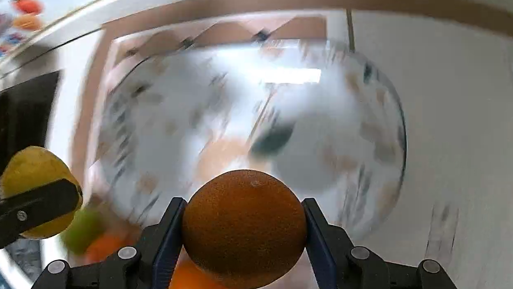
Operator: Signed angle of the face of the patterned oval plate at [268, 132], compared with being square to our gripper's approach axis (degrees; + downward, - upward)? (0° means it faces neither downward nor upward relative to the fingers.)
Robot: -25
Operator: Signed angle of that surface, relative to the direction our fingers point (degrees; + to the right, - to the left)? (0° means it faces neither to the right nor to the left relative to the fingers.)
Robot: -21
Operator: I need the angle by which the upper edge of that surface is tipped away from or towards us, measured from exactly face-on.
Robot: away by 12°
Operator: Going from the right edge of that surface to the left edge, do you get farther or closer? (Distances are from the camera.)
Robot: farther
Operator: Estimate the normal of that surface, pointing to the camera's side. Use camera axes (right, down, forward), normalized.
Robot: (-0.27, -0.15, -0.95)
